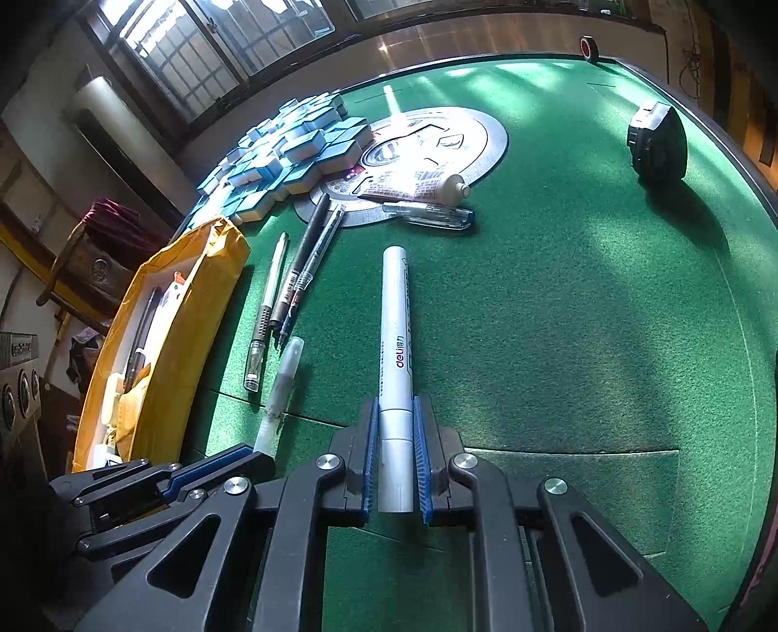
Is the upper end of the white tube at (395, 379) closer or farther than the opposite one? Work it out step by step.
Ends: upper (393, 246); lower (397, 512)
Axis, lower to upper (right, down, forward): (0.00, -0.78, 0.63)
Result: farther
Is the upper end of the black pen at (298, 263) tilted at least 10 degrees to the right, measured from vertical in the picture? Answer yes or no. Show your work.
Ends: upper (329, 194); lower (271, 333)
Result: yes
